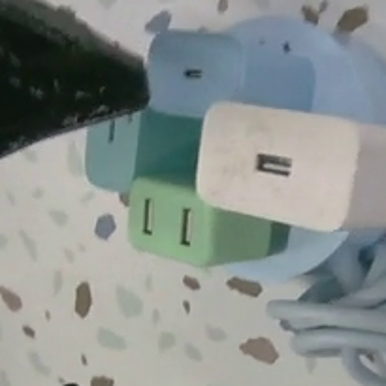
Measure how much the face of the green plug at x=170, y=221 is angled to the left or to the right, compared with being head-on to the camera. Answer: To the left by 43°
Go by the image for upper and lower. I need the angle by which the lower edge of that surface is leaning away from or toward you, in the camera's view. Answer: Away from me by 8°
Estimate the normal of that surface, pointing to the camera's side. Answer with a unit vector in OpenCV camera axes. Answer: (-0.66, 0.07, -0.75)
